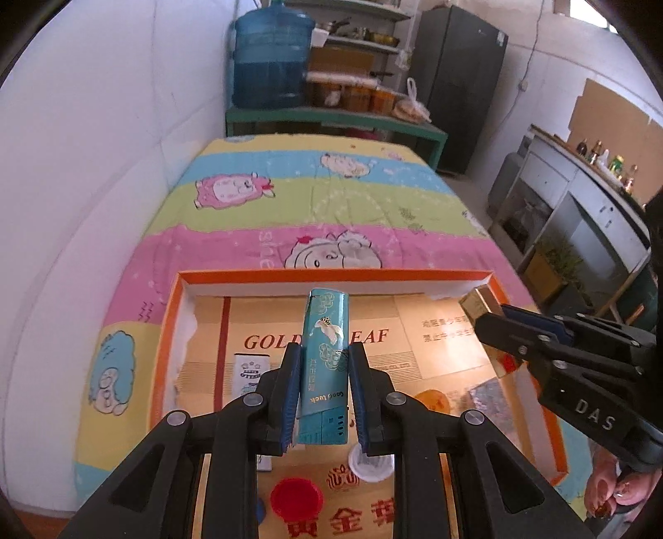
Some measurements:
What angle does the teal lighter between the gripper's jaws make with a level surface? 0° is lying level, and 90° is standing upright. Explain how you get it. Ends: lower (320, 444); upper (329, 289)
Axis, upper to lower (right, down, forward): (-0.04, 0.79, -0.62)
Up: (0.13, -0.70, -0.71)
Result: 7 degrees
